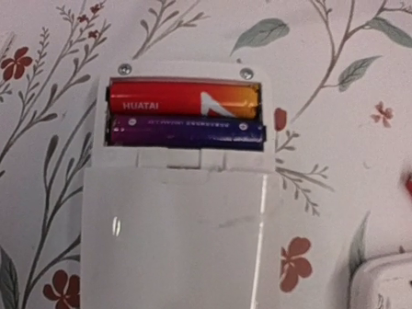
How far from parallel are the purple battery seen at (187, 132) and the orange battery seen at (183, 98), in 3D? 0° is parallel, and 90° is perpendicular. 4°
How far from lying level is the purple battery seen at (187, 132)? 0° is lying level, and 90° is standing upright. 1°
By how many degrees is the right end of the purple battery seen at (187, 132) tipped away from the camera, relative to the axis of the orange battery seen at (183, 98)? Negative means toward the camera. -3
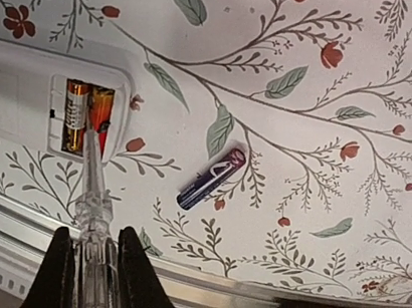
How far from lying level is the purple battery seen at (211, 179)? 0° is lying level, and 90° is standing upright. 0°
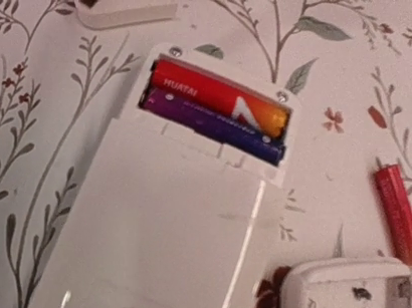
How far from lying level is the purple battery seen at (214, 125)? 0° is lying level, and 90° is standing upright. 1°
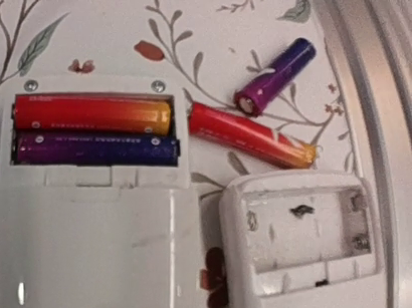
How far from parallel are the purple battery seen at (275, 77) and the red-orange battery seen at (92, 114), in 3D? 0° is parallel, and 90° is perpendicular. 45°
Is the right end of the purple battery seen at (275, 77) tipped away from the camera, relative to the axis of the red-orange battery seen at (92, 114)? yes
